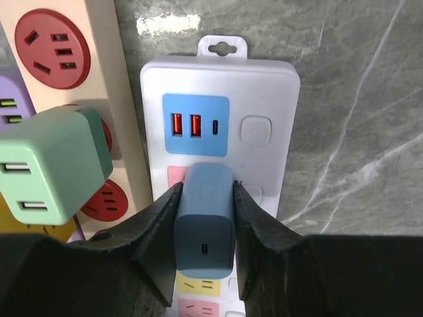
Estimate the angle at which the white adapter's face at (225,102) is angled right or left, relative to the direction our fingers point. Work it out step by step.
Normal (right, down, forward): [-0.11, 0.48, -0.87]
Fingers: [0.02, -0.77, 0.64]
Result: Left by 5 degrees
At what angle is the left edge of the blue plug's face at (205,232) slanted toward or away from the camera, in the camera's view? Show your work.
Normal (right, down, forward): [-0.05, 0.43, -0.90]
Result: Away by 5 degrees
